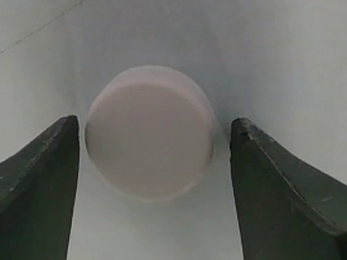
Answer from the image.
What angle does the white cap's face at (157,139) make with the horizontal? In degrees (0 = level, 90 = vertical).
3 degrees
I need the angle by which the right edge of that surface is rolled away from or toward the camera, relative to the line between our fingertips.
6 degrees toward
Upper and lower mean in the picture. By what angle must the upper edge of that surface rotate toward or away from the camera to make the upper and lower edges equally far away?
Turn it 19 degrees away from the camera
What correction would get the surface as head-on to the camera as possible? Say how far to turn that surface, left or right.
Turn it 7 degrees right
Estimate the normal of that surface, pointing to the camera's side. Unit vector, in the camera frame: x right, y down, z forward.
(-0.09, 0.31, -0.95)
